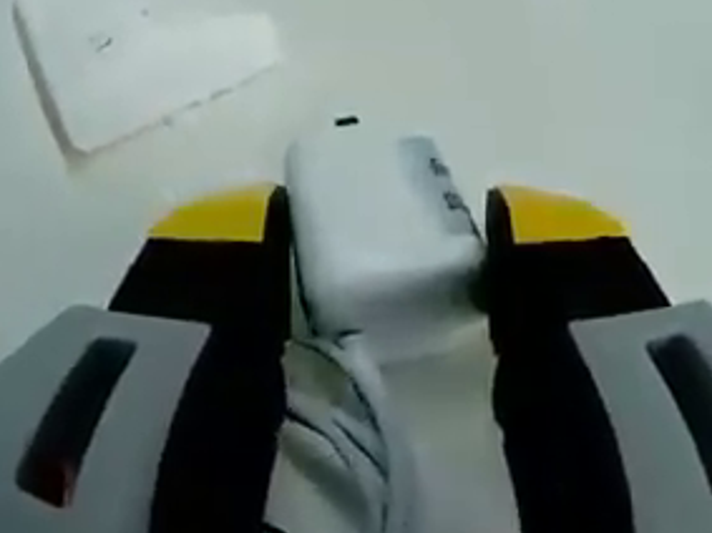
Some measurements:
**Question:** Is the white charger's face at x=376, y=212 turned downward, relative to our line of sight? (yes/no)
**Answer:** No

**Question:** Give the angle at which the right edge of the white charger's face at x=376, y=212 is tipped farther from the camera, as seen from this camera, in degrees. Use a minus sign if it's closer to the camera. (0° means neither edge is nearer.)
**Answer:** -2

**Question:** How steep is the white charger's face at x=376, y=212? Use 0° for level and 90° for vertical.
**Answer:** 5 degrees

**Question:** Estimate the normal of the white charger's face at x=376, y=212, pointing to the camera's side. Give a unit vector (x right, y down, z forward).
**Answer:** (-0.05, -0.60, -0.80)

